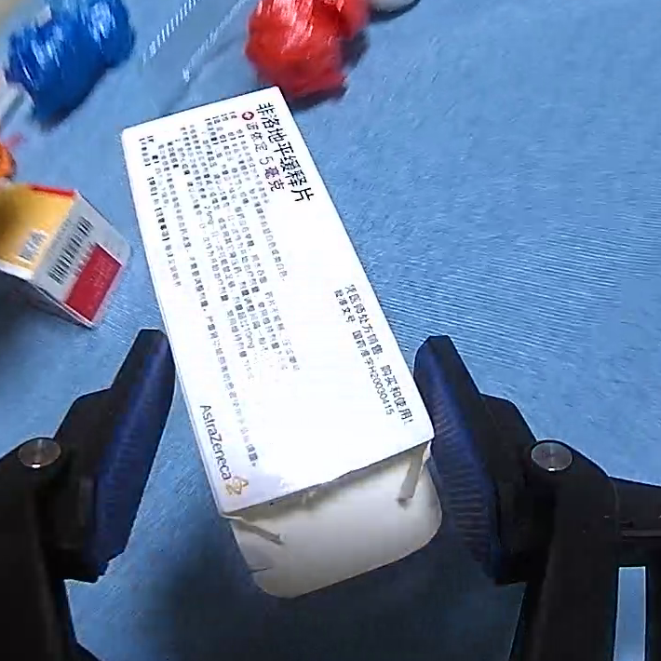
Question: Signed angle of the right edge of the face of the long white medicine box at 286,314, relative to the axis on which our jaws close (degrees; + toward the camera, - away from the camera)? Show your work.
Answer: Normal (right, down, forward): [0.03, -0.37, -0.93]
Line between the fingertips: [1.00, -0.01, 0.08]
Result: 2

